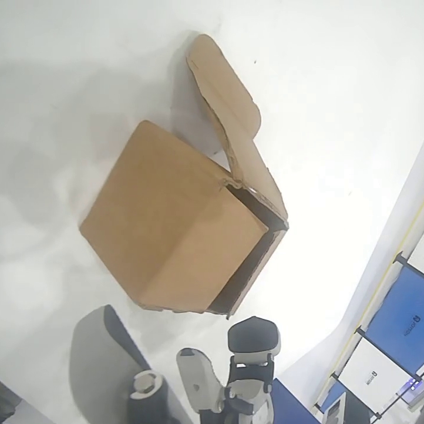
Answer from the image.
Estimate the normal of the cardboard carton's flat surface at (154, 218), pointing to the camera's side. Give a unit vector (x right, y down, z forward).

x=-0.59, y=-0.34, z=-0.73

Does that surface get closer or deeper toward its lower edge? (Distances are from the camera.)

Closer

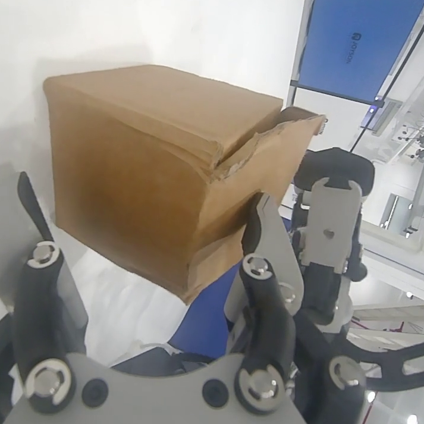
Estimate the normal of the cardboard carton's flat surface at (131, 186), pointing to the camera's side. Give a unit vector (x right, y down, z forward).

x=-0.36, y=0.42, z=-0.83

